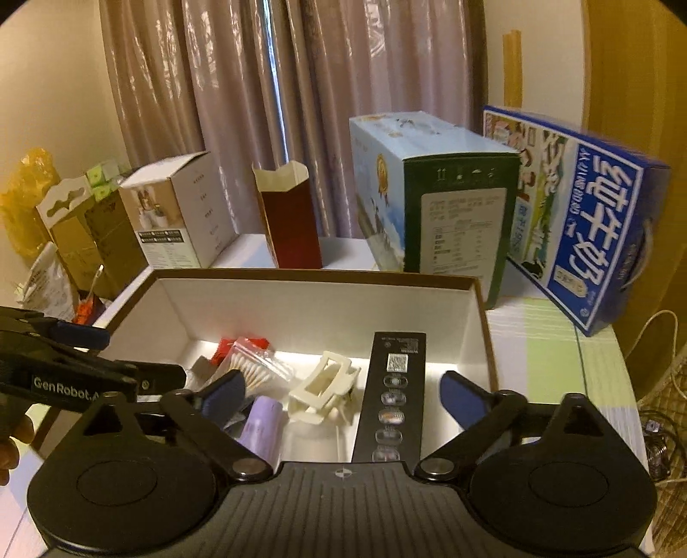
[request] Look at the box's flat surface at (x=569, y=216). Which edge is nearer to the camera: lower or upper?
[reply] upper
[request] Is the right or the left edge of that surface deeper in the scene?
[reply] left
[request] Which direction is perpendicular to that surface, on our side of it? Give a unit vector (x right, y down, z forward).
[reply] x=-0.96, y=0.24, z=-0.15
